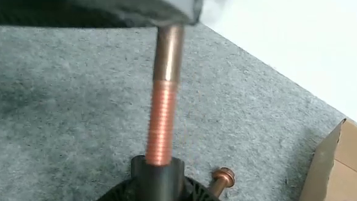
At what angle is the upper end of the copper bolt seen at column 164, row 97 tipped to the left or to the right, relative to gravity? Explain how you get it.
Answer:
Ends: upper column 172, row 24; lower column 156, row 165
Axis, lower to upper (right, down, forward): (0.12, -0.98, -0.13)
Up: (0.28, -0.75, -0.59)
Result: 13° left.
